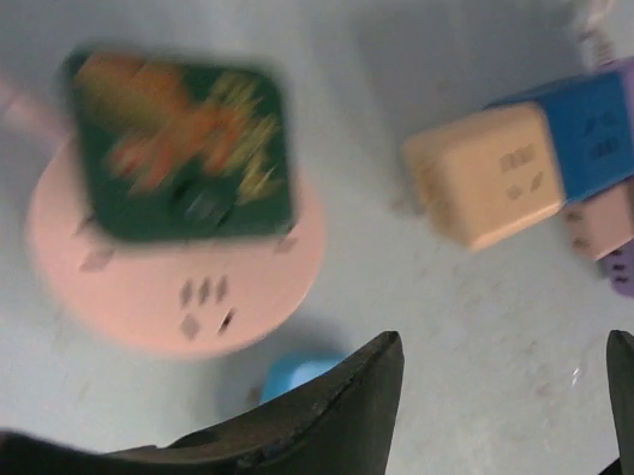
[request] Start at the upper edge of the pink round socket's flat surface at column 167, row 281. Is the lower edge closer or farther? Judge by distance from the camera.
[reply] farther
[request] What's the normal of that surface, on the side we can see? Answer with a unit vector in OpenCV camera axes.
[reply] [0.26, 0.13, -0.96]
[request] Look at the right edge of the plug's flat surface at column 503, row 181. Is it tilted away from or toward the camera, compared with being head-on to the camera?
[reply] away
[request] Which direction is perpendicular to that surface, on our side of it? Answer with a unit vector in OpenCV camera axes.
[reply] [0.18, 0.13, -0.97]
